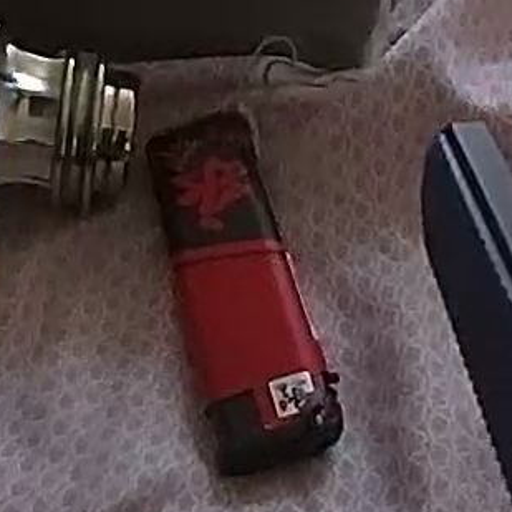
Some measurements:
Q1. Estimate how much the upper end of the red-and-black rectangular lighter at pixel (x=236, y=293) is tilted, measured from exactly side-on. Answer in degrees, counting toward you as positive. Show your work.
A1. Ends: upper (x=190, y=121); lower (x=284, y=463)
Axis, lower to upper (right, down, forward): (-0.24, -0.81, 0.53)
Result: -32

